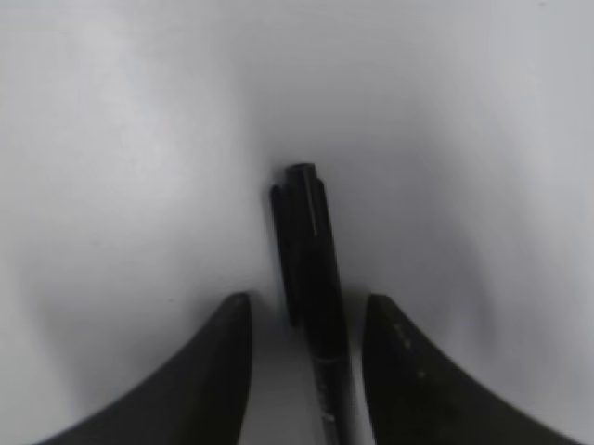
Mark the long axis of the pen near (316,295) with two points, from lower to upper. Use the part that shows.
(343,444) and (292,165)
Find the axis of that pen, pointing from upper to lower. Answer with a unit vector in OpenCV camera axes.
(0.18, 0.94, 0.29)
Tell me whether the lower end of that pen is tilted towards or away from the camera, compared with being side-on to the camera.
Away
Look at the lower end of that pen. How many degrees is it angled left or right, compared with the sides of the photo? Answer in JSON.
{"direction": "right", "degrees": 10}
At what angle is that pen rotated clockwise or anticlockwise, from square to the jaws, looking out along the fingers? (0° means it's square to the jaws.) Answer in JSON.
{"direction": "anticlockwise", "degrees": 11}
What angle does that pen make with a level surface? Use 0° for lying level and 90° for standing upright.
1°
